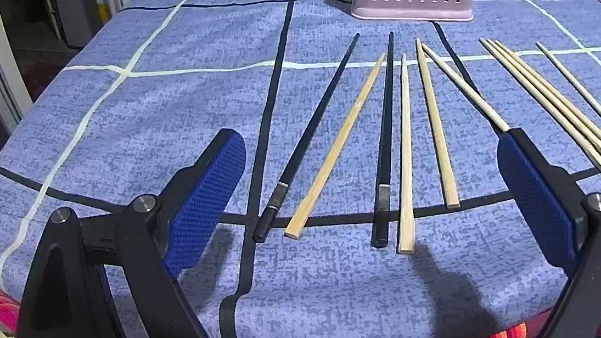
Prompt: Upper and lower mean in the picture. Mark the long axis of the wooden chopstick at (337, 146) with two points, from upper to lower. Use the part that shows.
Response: (383, 53) and (290, 237)

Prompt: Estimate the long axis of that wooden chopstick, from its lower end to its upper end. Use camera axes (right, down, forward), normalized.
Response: x=0.42, y=-0.72, z=0.55

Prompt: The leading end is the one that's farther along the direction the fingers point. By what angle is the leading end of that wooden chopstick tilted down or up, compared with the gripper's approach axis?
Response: up by 12°

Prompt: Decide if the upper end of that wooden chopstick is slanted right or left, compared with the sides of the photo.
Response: right

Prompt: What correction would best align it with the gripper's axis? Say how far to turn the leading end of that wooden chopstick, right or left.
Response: turn it left by 16°

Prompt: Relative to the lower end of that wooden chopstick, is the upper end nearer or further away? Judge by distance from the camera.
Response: further away

